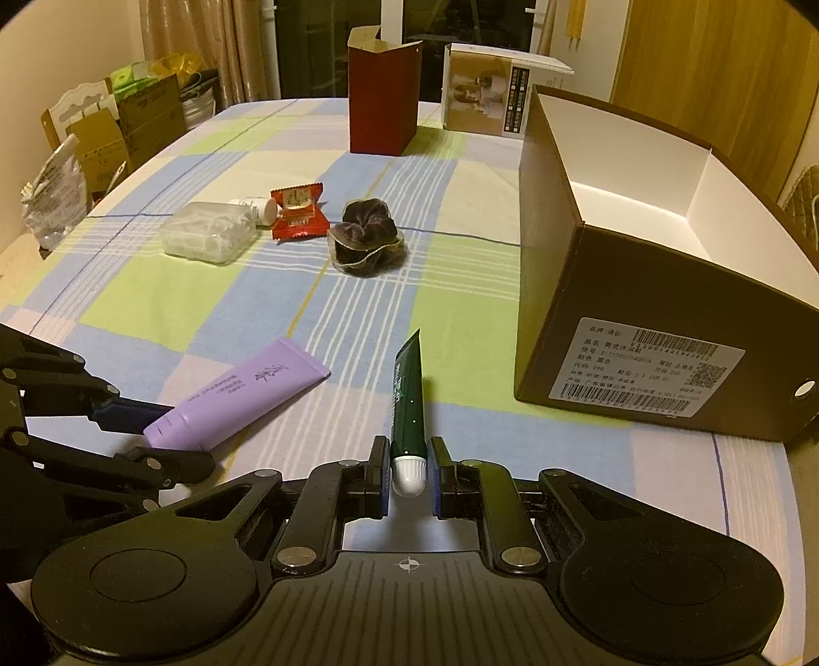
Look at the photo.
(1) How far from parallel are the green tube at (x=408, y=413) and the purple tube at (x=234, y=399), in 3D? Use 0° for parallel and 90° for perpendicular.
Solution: 34 degrees
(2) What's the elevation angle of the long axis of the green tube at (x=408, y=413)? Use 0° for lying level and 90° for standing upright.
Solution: 13 degrees
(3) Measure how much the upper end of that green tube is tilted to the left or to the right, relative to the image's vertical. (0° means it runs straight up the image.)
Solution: left by 1 degree
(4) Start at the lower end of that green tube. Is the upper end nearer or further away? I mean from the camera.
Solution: further away
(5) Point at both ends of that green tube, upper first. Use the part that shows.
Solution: (x=408, y=330) and (x=409, y=496)
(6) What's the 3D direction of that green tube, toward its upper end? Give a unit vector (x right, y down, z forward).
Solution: [-0.01, -0.58, 0.81]
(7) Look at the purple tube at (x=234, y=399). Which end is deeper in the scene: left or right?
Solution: right
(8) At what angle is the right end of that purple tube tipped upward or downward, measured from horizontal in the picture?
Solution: up by 33 degrees
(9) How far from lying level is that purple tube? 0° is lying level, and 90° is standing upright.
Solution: 16 degrees
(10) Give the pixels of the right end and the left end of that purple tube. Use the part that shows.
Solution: (x=316, y=347) and (x=154, y=453)
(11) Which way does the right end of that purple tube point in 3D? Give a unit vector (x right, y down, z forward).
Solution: [0.54, -0.40, 0.74]
